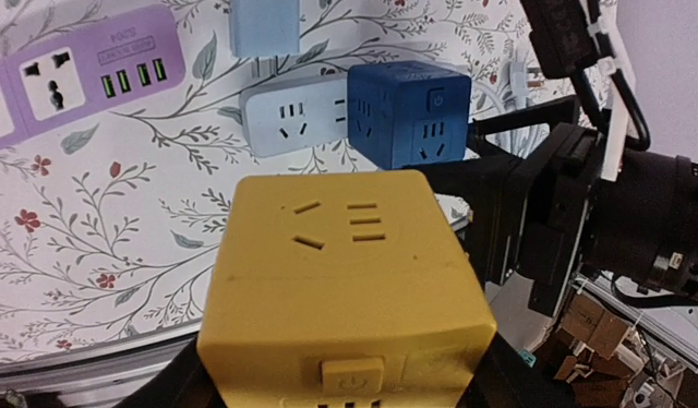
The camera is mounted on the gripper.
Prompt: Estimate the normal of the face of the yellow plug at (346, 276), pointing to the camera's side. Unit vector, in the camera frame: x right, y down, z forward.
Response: [-0.01, -0.80, -0.60]

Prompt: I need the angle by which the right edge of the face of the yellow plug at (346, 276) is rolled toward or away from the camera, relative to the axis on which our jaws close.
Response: 1 deg toward the camera

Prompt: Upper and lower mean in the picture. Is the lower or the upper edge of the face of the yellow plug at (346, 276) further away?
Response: The upper edge

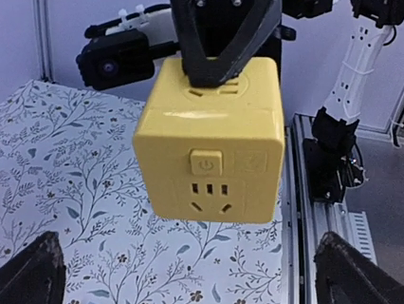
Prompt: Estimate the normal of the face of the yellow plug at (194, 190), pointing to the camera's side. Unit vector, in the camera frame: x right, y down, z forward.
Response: [-0.13, 0.69, -0.71]

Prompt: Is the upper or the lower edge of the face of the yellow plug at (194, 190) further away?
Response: The lower edge

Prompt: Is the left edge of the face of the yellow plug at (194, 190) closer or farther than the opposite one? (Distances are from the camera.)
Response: Farther

